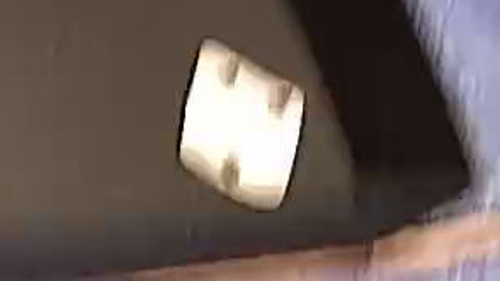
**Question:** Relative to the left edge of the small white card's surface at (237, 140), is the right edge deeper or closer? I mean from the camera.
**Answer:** Deeper.

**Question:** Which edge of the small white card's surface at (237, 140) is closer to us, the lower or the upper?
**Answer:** Lower.

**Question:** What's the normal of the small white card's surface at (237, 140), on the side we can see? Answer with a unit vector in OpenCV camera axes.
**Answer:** x=0.47, y=-0.37, z=-0.80

